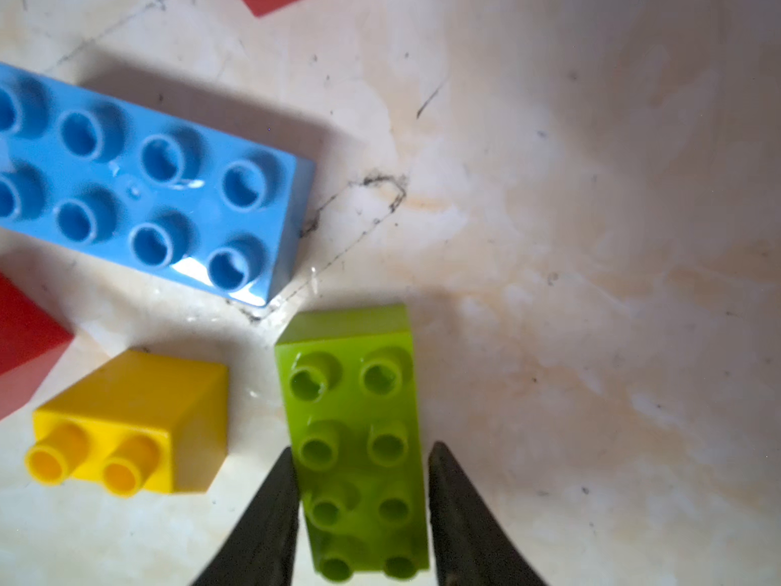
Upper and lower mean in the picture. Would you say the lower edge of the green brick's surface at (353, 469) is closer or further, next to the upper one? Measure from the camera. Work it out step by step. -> Normal (right, down, forward): (0.03, 0.21, -0.98)
Result: further
